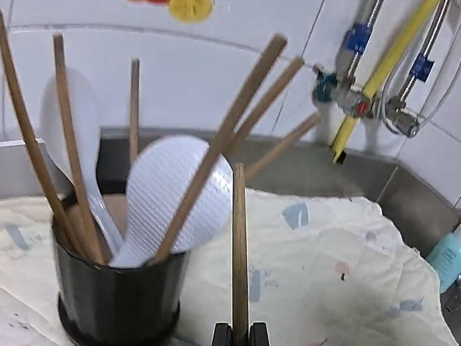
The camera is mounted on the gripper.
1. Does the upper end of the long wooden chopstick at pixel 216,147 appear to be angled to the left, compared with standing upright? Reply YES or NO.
NO
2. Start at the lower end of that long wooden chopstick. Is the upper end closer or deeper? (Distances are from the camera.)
closer
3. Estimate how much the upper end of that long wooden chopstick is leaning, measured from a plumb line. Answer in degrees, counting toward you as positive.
-7
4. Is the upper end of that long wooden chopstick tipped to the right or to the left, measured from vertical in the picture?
right
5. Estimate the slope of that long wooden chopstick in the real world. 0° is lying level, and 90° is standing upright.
76°
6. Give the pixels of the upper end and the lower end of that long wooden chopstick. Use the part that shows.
282,36 and 157,264
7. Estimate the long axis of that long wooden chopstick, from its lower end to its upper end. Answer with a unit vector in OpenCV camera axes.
x=0.47, y=-0.82, z=-0.31
